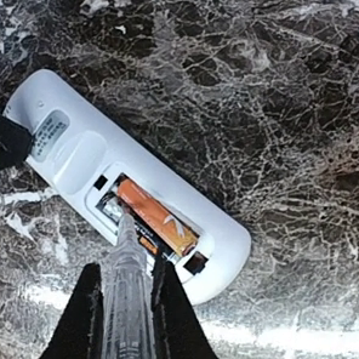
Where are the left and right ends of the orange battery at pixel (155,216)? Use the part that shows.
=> (120,182) and (191,249)
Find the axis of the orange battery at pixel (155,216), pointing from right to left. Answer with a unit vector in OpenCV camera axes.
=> [-0.73, -0.66, 0.20]
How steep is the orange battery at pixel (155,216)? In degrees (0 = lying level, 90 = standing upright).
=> 6°
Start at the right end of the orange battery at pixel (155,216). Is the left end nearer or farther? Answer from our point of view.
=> farther
